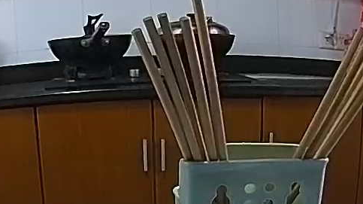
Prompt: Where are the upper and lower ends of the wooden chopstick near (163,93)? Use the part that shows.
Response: (135,28) and (190,159)

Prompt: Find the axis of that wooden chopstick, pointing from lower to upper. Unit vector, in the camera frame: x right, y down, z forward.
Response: [-0.31, -0.82, -0.48]

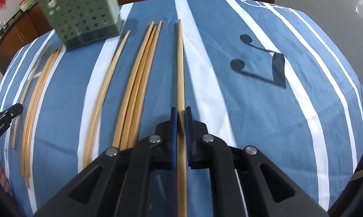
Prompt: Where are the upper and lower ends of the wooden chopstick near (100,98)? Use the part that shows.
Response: (129,30) and (85,169)

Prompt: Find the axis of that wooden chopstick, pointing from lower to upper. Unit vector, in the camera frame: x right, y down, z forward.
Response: [0.03, -0.92, 0.40]

